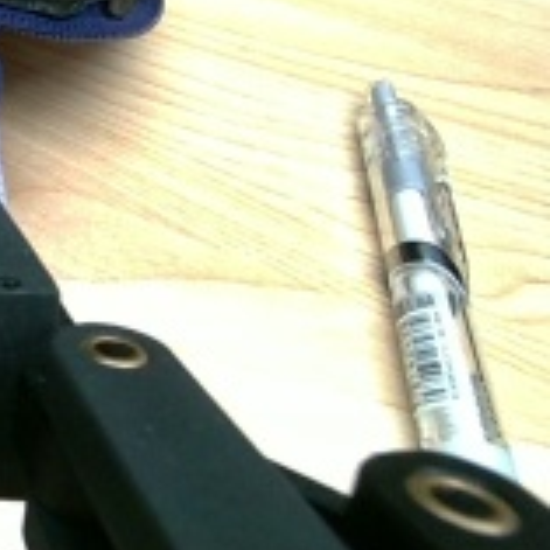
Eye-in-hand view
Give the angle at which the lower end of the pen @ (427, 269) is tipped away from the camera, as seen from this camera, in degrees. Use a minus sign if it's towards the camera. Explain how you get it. Ends: lower (467, 472); upper (390, 81)
Axis, upper to lower (right, down, forward): [0.01, 0.79, -0.62]
Result: -40
